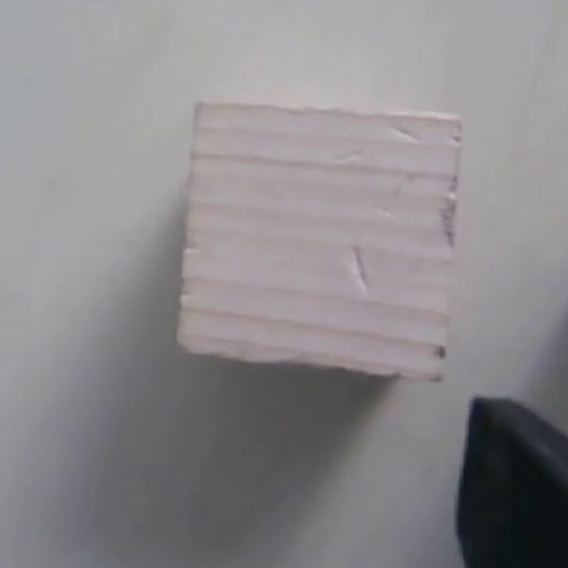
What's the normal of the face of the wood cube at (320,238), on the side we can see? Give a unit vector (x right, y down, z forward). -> [-0.05, 0.02, -1.00]
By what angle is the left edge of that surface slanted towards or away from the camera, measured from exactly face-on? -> 1° away from the camera.
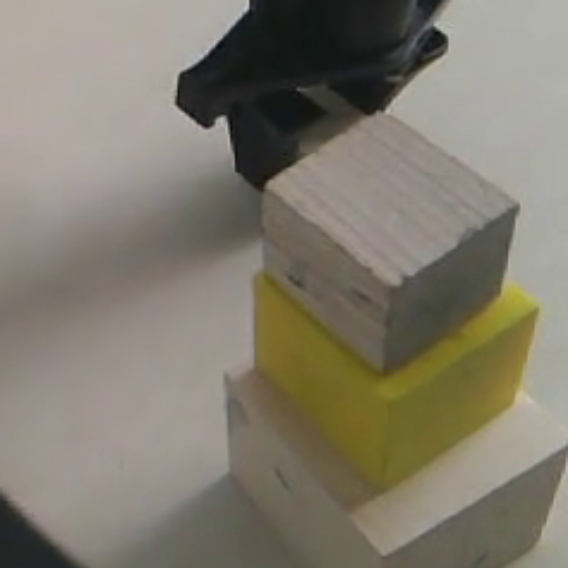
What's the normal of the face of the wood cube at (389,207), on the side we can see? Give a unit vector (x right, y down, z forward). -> [0.02, -0.58, -0.81]
